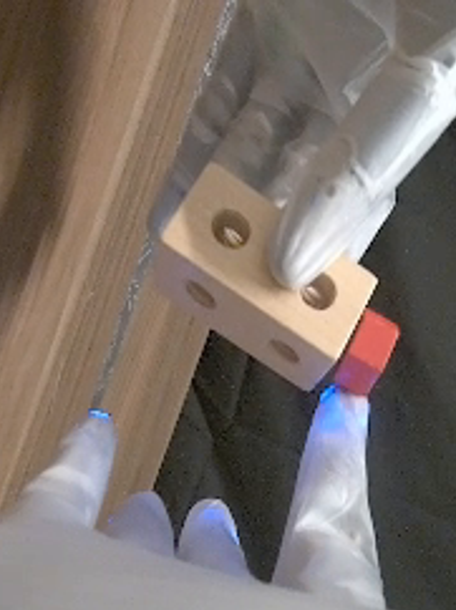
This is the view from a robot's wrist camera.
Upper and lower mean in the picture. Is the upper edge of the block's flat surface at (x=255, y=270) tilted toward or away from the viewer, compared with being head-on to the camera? Away from the viewer
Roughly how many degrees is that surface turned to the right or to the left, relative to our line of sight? 10 deg to the right
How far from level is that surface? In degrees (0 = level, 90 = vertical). 81 deg
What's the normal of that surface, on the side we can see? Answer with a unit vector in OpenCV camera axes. (0.11, -0.41, -0.90)
